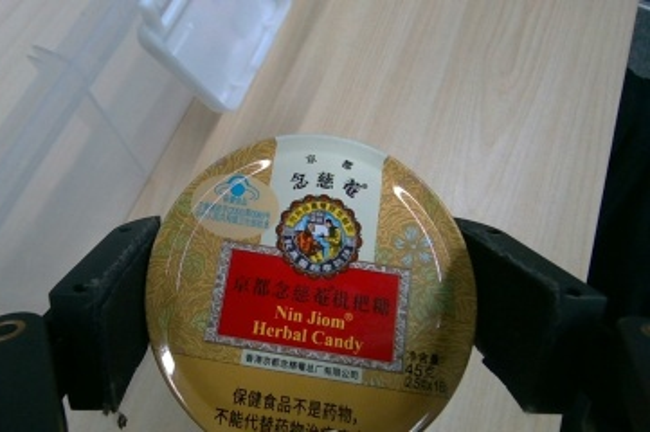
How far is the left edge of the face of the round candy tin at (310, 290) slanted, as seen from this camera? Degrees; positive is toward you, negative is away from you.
5
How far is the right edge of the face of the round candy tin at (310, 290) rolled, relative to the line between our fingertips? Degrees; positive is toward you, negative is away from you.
1
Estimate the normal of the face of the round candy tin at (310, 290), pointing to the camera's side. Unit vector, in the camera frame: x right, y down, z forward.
(0.12, -0.18, -0.98)
